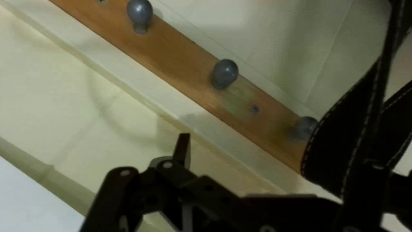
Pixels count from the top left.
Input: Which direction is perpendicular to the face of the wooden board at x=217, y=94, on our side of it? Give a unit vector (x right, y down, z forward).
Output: x=0.15, y=-0.22, z=-0.96
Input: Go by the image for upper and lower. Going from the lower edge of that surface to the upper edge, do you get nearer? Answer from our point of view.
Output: nope
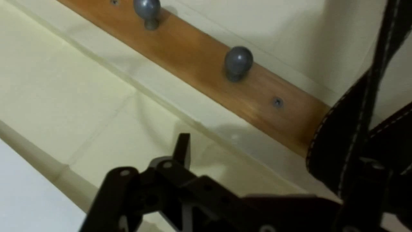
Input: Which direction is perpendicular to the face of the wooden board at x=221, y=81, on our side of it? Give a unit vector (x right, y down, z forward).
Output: x=-0.05, y=-0.26, z=-0.97
